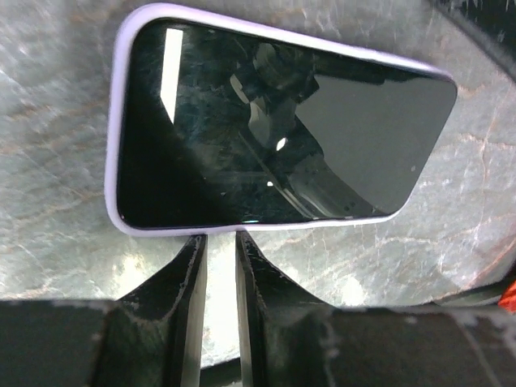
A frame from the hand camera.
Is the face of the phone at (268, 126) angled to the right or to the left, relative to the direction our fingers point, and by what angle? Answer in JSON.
{"direction": "right", "degrees": 24}

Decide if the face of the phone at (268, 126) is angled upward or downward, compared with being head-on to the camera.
Down

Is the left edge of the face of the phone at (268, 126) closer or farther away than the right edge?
Closer

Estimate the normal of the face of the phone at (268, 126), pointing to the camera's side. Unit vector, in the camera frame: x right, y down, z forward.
[0.47, 0.48, -0.74]

